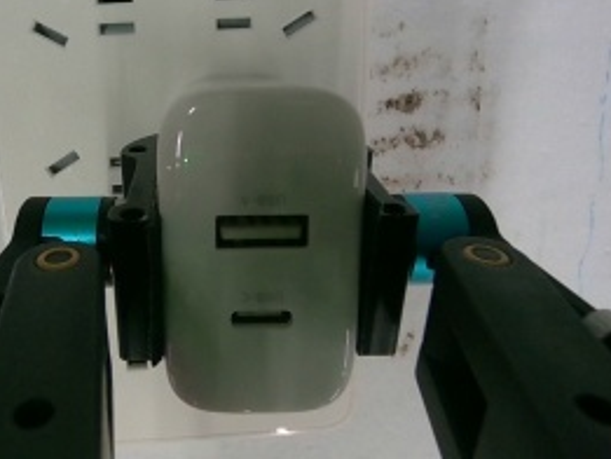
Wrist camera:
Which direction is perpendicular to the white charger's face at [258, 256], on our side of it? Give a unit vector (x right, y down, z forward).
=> x=0.21, y=0.25, z=-0.95
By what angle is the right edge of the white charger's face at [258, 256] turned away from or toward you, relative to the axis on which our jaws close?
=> Toward me by 1 deg.
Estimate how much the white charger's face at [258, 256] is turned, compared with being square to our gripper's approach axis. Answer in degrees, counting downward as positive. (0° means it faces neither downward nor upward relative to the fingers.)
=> -9
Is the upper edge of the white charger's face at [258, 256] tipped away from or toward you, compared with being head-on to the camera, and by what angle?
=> Toward me by 17 deg.
